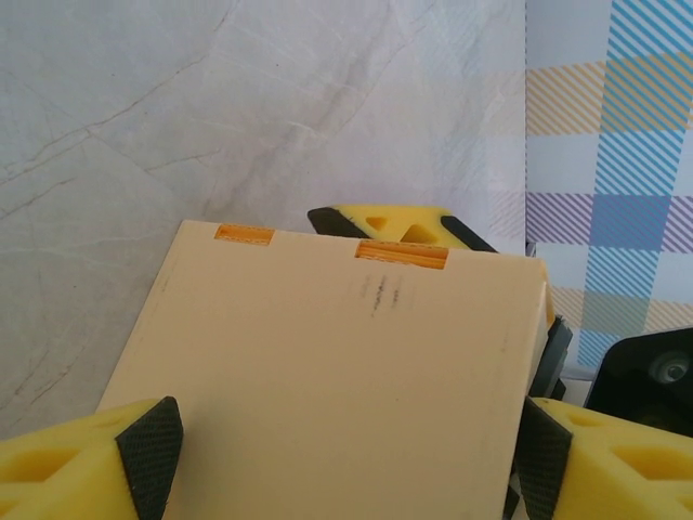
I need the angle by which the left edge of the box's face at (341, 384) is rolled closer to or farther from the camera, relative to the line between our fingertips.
farther by 19 degrees

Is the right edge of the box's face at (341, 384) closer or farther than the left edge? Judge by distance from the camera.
closer

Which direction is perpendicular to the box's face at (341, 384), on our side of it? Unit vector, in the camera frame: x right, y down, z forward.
[-0.31, -0.33, -0.89]

